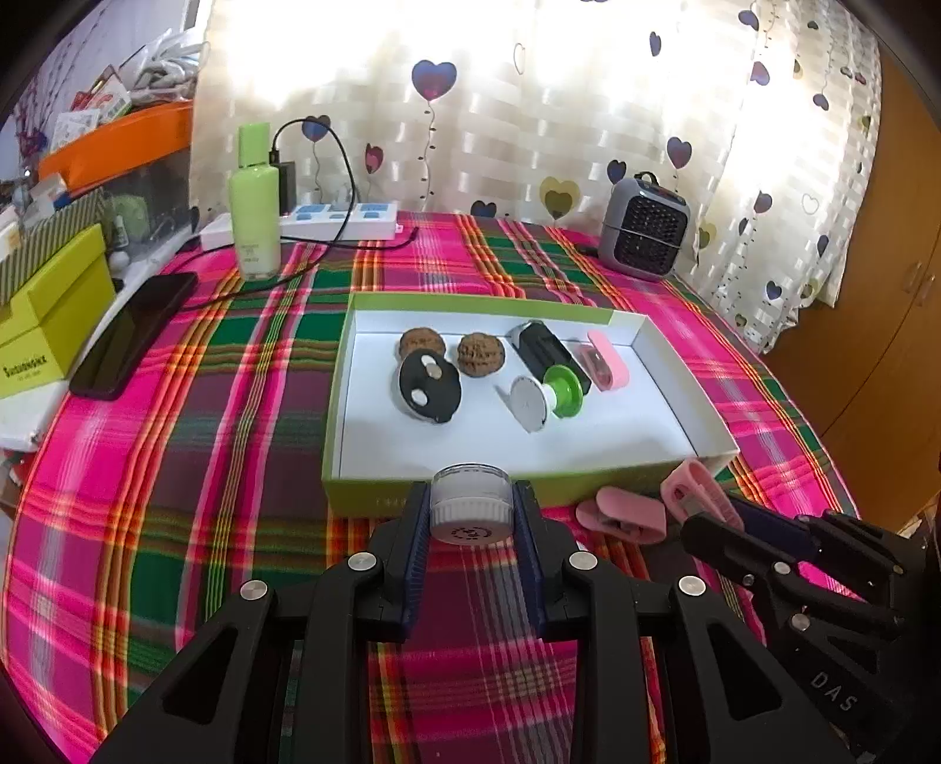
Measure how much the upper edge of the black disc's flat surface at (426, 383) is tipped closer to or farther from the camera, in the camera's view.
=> 33 degrees farther
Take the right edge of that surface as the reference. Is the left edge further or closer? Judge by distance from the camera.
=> closer
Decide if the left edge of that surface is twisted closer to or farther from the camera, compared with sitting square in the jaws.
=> closer
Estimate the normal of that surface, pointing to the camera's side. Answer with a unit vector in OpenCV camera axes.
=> x=0.51, y=-0.49, z=-0.71
